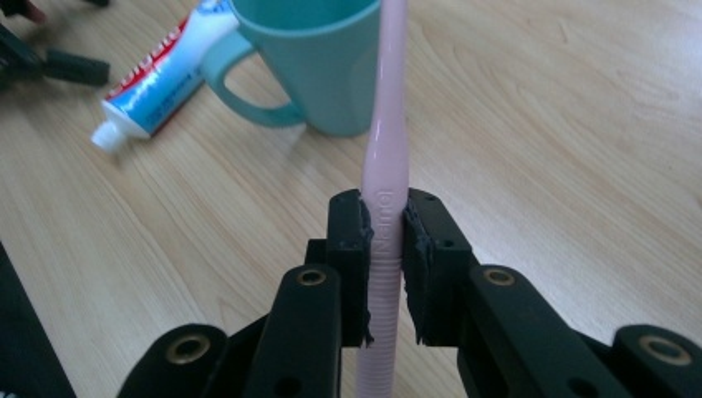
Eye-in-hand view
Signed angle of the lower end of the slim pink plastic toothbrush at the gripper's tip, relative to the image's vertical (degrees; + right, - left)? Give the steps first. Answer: Ends: lower column 381, row 397; upper column 392, row 0
Result: -2
